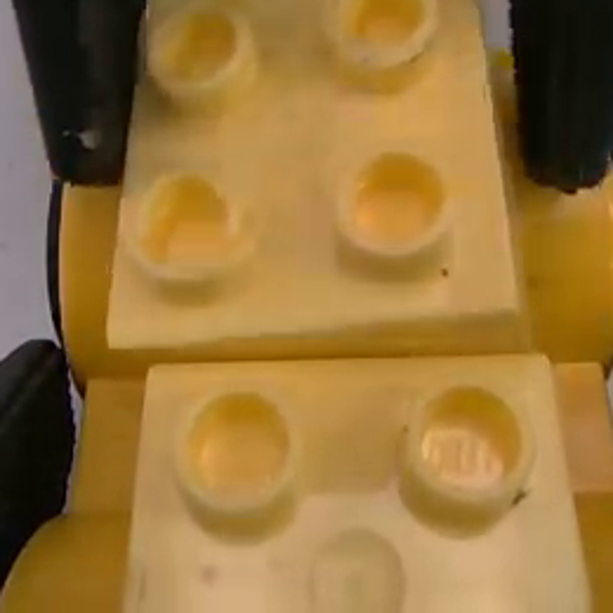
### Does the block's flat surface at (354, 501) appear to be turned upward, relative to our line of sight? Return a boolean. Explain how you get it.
Normal (right, down, forward): (-0.08, -0.35, -0.93)
Result: true

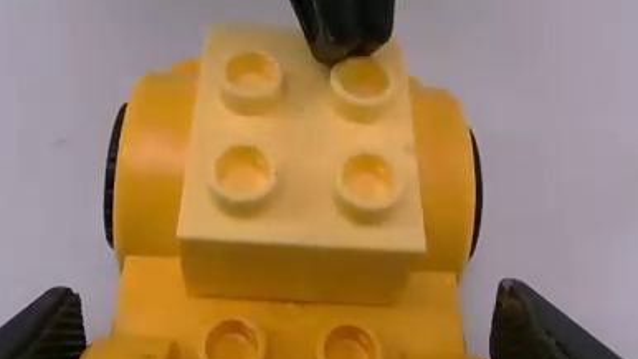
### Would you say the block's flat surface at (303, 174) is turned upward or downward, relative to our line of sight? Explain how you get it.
Normal (right, down, forward): (0.08, -0.36, -0.93)
Result: up

